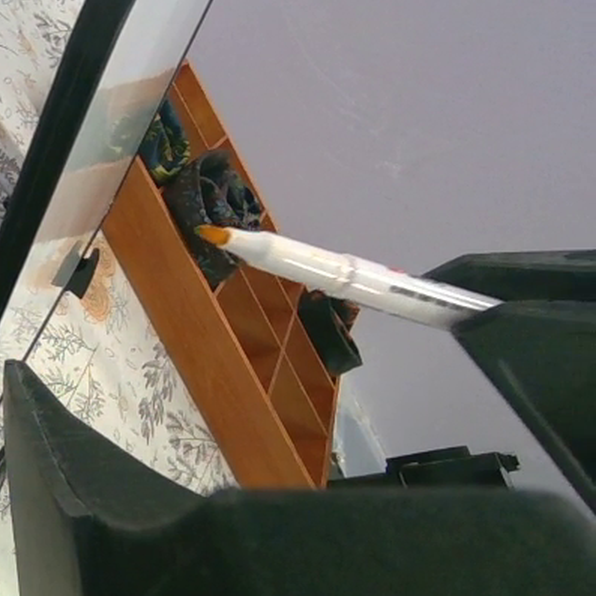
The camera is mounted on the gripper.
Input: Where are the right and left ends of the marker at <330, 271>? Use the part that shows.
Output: <490, 323> and <197, 228>
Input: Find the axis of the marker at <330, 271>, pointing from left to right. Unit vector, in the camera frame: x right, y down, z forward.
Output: [0.79, 0.28, 0.54]
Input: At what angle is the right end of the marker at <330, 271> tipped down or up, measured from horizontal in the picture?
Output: 18° down
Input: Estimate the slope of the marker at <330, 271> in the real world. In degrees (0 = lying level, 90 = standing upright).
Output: 30°
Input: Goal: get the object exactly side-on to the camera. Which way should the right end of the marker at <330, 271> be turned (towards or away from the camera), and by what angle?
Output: turn it 36° towards the camera
